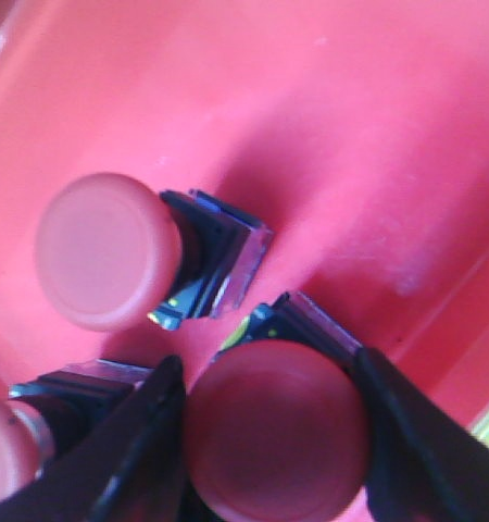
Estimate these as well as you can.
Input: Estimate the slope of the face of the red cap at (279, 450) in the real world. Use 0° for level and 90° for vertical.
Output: 15°
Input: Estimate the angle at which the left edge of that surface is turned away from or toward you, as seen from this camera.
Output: Away by 4°
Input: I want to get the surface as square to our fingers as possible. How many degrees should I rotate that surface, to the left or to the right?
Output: Turn it right by 5°
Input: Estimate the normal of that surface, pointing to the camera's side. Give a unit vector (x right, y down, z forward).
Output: (-0.13, -0.12, -0.98)
